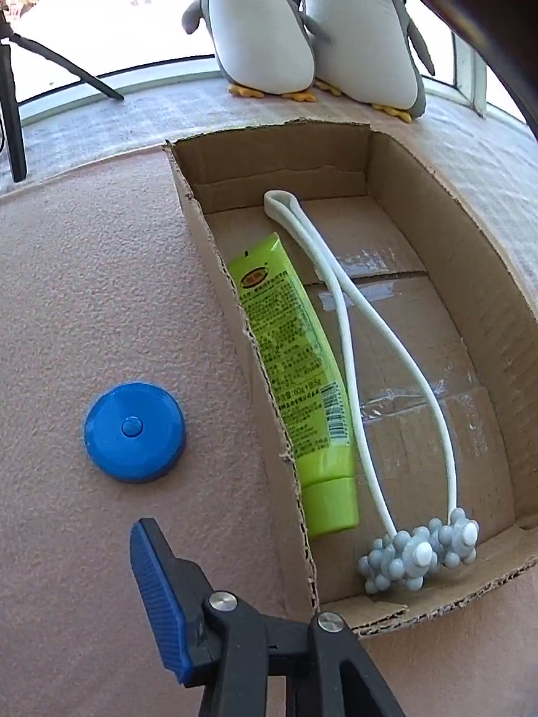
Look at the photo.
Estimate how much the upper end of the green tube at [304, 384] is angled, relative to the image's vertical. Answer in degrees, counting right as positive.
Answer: -16
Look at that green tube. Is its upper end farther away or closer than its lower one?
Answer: farther away
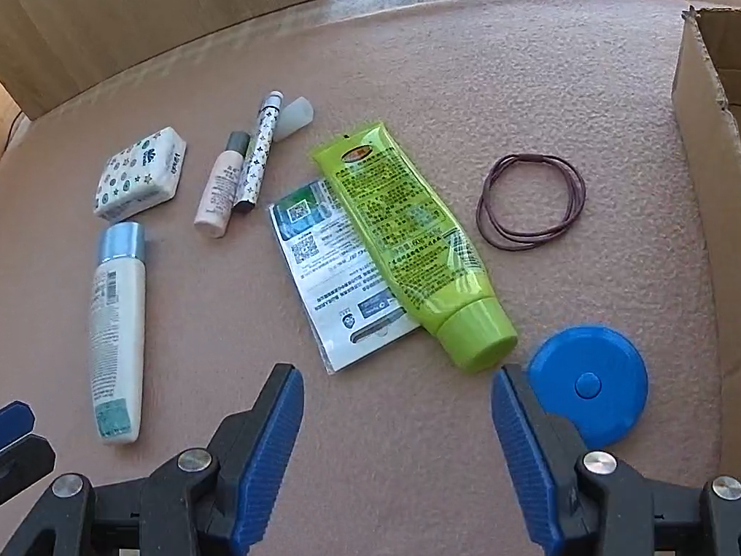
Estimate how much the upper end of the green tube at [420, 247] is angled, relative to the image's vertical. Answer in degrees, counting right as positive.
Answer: -33
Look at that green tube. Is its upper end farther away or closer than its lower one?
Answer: farther away
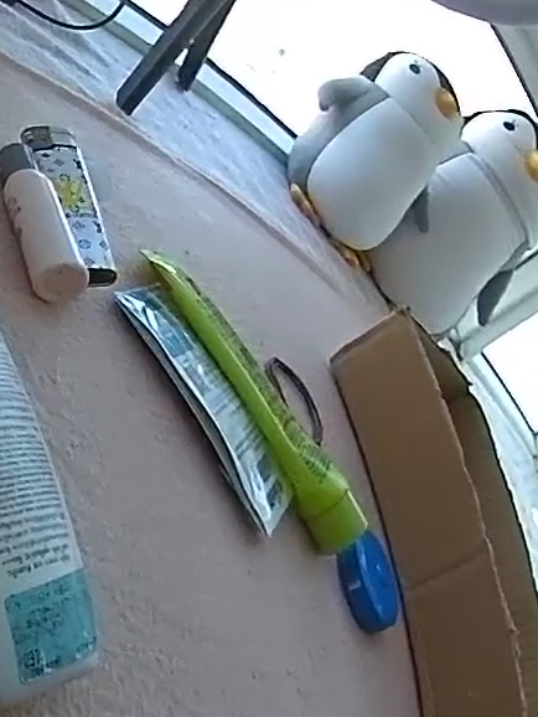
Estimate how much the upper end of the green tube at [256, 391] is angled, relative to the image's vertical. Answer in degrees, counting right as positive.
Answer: -34
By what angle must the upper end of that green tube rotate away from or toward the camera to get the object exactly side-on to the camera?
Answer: turn it away from the camera by 5 degrees
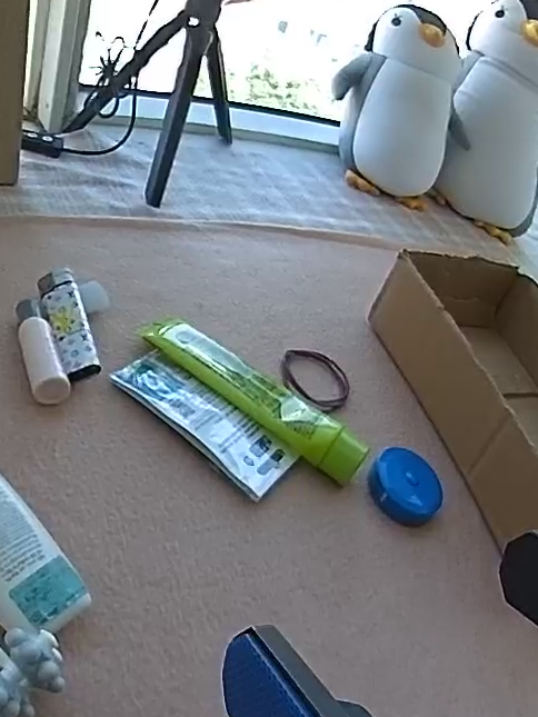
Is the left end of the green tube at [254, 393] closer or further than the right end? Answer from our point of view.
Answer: further
